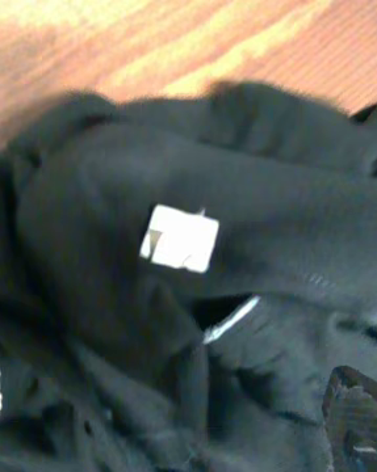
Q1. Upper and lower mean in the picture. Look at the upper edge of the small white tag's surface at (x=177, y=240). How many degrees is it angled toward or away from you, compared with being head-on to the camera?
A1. away by 24 degrees

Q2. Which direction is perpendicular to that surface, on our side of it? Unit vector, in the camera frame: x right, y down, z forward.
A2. x=0.14, y=-0.42, z=-0.90

